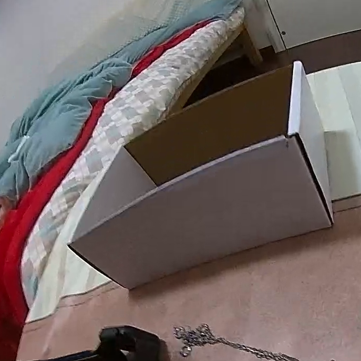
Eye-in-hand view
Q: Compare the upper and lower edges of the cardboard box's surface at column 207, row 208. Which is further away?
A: Lower.
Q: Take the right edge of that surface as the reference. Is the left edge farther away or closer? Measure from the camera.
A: Farther away.
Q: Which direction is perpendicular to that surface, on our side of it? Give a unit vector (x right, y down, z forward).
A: (-0.21, 0.63, -0.75)
